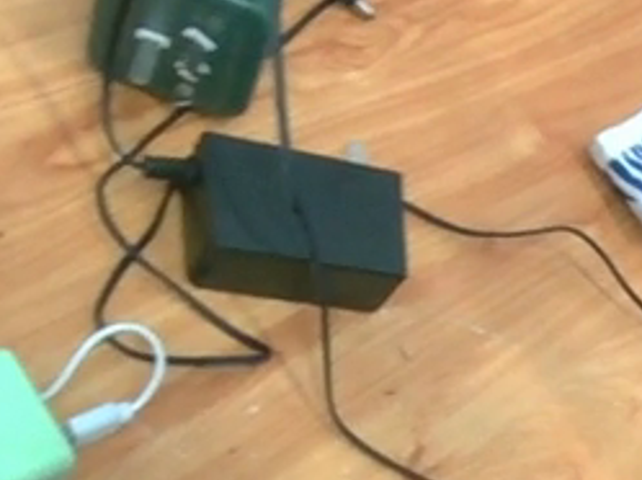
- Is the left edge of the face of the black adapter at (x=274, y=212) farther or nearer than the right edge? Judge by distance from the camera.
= nearer
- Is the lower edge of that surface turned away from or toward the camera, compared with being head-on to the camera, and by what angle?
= 31° toward the camera
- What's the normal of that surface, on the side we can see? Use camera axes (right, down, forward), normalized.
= (0.36, -0.47, -0.81)
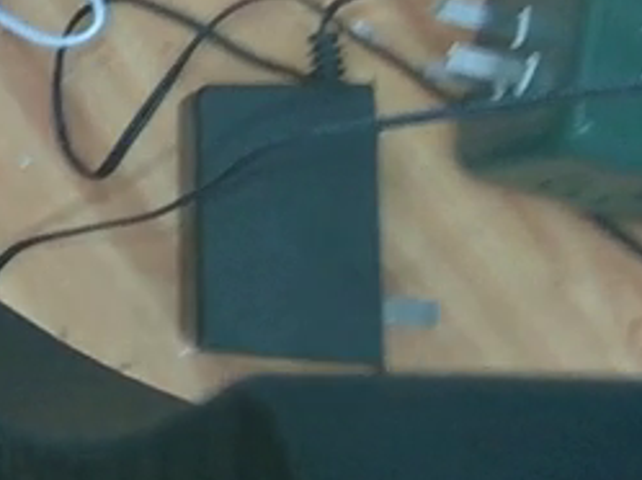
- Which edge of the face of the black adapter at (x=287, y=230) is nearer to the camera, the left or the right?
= the left edge
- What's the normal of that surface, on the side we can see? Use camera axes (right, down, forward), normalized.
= (0.23, 0.01, -0.97)
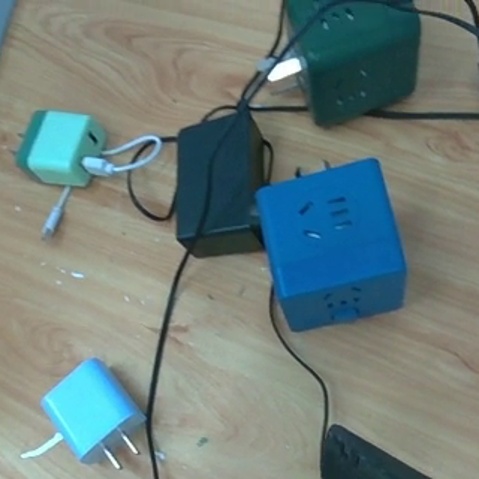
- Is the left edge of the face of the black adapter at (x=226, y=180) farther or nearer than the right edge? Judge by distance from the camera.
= farther
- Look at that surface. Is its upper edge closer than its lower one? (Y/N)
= N
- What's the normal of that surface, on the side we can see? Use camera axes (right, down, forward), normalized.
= (-0.28, -0.40, -0.88)
